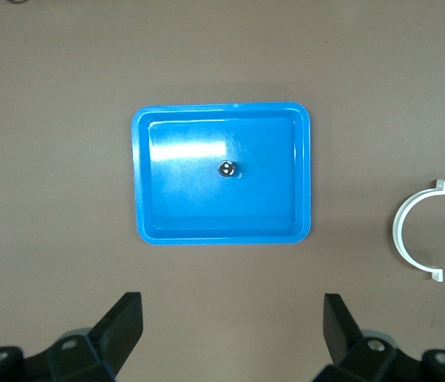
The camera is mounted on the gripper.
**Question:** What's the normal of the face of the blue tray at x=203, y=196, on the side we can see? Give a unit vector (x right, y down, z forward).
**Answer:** x=-0.11, y=0.09, z=-0.99

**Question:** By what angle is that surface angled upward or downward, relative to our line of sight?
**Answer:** Downward by 6 degrees.

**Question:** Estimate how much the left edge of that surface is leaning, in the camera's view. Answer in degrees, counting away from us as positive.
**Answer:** 10

